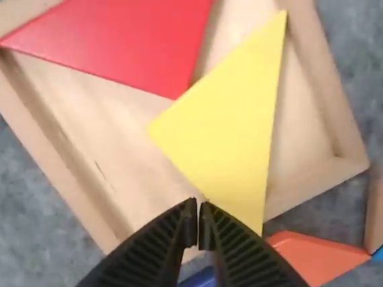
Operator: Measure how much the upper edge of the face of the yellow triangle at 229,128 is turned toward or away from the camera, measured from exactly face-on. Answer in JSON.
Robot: {"direction": "toward", "degrees": 9}
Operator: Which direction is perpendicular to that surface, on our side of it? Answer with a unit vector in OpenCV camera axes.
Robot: x=0.01, y=0.21, z=-0.98
